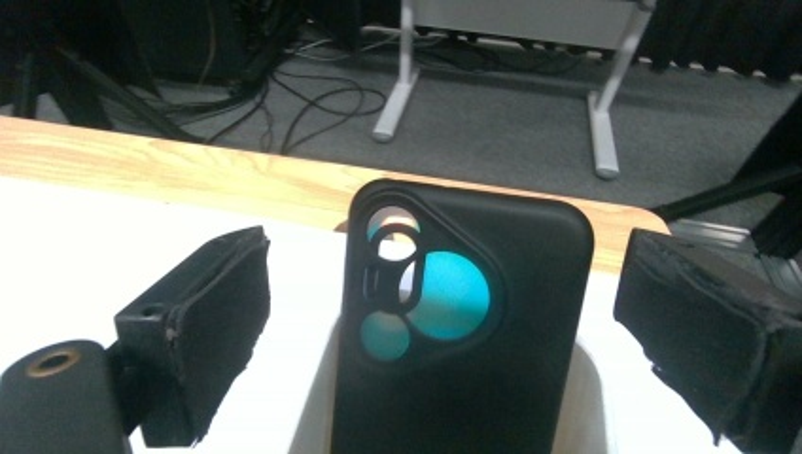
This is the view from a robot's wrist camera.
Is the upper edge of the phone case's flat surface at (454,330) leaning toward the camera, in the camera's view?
Yep

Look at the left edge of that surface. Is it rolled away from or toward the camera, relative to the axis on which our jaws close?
Away

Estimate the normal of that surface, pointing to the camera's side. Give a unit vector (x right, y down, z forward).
(-0.16, 0.15, -0.98)

